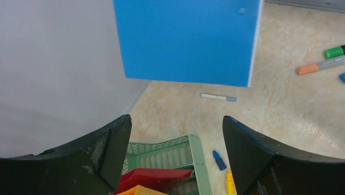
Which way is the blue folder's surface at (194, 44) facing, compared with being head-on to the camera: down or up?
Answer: Down
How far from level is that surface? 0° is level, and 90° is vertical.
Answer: 48 degrees
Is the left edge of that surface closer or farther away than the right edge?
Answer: Farther away
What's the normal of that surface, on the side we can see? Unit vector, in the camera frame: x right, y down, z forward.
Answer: (-0.26, 0.44, -0.86)
